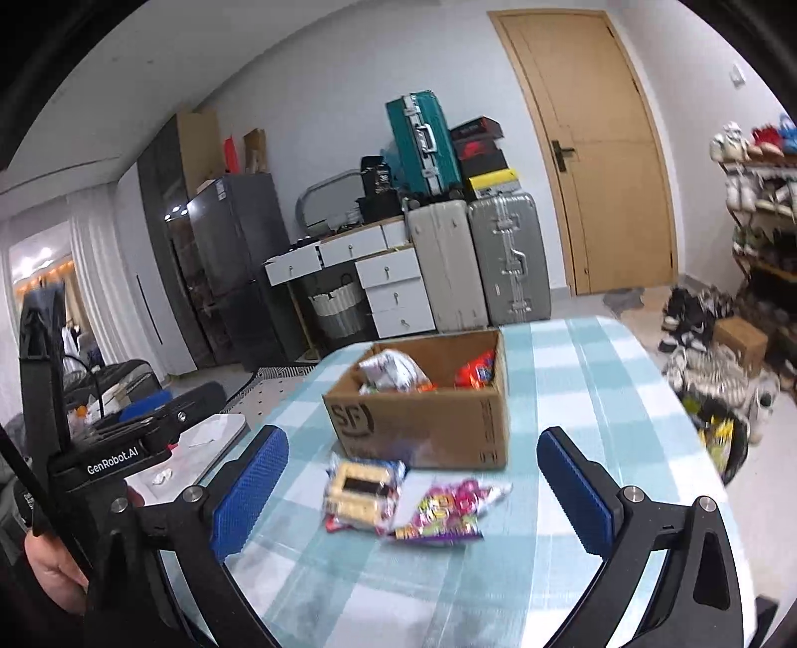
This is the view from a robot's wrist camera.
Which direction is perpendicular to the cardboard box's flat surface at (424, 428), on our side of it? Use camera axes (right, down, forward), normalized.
x=-0.33, y=0.37, z=-0.87

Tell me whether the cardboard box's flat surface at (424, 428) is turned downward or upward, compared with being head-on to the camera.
down

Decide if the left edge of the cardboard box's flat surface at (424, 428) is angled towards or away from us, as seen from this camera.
away

